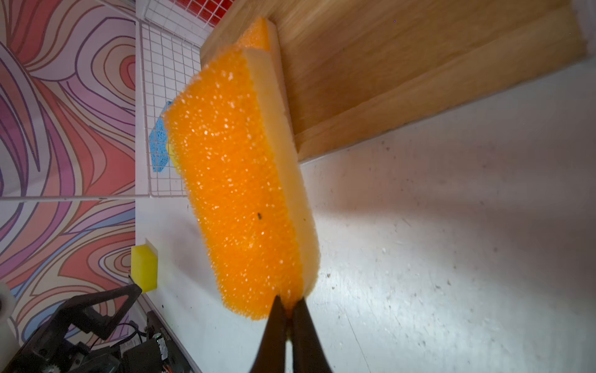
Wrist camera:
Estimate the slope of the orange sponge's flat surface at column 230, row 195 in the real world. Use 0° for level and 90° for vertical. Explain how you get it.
Normal (right, down, forward): (-0.49, 0.26, -0.83)
Up: (-0.61, 0.03, -0.79)
Result: 15 degrees
